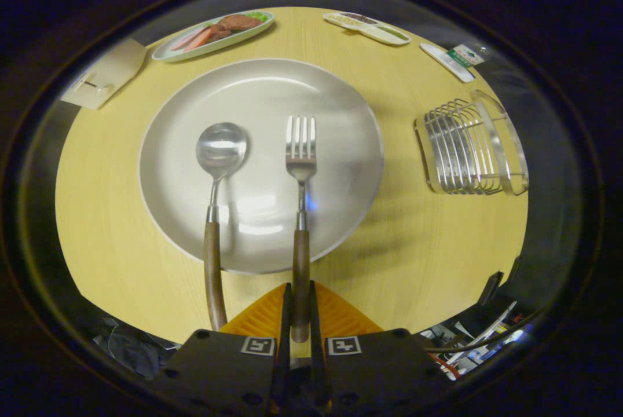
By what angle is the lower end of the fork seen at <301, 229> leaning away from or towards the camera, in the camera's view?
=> towards by 18 degrees
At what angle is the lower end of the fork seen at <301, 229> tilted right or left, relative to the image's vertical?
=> 0 degrees
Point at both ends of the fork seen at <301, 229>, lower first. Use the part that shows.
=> <302, 342> and <301, 116>
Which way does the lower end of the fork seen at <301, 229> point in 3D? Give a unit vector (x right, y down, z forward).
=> (0.02, 0.95, -0.31)
